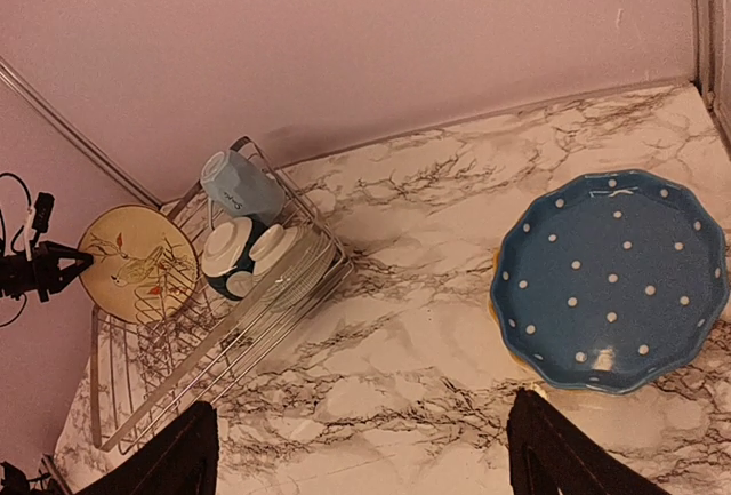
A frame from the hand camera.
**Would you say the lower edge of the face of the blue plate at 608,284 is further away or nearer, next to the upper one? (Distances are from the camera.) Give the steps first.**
Normal (right, down, forward): (-0.56, -0.54, -0.63)
Result: Nearer.

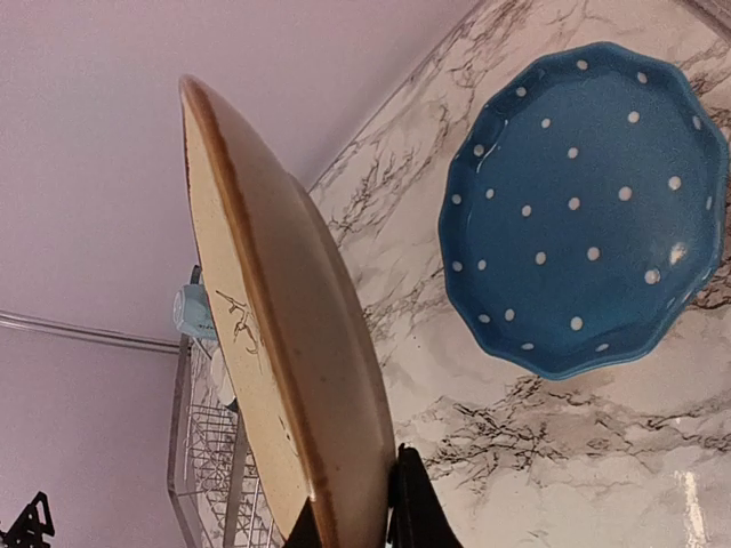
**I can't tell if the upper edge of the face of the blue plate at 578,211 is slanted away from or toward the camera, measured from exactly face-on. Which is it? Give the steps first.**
Normal (right, down, forward): (-0.84, -0.16, -0.51)
Result: Away.

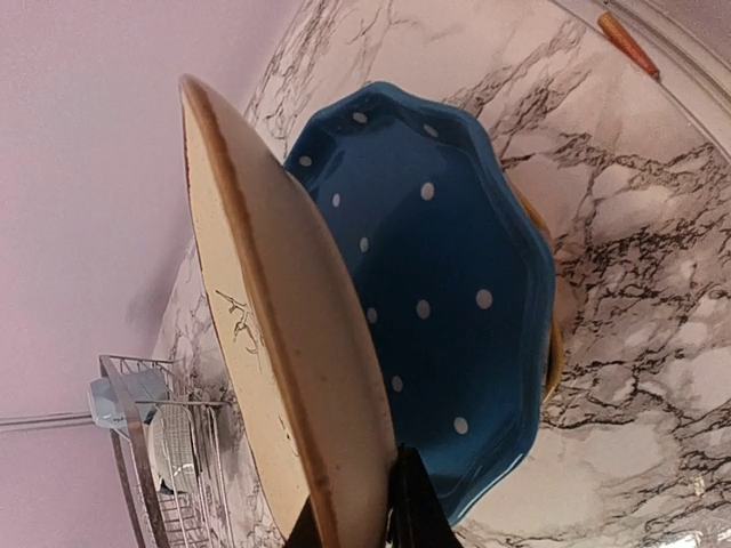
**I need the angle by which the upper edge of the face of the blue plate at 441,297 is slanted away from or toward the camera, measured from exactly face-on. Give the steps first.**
Normal (right, down, forward): (-0.80, 0.04, -0.60)
Result: Toward by 7°.

